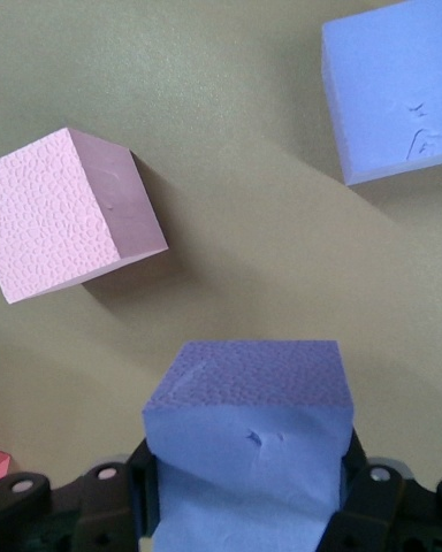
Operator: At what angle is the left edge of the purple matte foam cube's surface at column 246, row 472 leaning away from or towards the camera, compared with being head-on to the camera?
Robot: Away by 8 deg
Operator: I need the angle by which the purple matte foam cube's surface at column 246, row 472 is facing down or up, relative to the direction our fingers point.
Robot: Down by 5 deg
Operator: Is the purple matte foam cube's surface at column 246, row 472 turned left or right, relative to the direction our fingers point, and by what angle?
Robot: Left by 3 deg
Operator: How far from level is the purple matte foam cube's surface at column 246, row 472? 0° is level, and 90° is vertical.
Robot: 4 deg
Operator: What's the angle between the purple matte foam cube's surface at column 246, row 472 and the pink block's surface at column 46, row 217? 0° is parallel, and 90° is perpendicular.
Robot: 4 deg
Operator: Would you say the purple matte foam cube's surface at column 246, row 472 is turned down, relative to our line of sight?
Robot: Yes
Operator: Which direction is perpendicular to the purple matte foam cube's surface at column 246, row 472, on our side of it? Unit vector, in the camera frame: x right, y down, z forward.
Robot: x=-0.18, y=0.16, z=-0.97
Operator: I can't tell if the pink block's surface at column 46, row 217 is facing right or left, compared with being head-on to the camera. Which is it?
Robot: Left
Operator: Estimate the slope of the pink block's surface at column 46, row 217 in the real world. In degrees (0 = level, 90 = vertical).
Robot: 0 deg
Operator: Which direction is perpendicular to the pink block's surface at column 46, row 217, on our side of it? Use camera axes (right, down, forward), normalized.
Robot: x=-0.23, y=0.12, z=-0.97
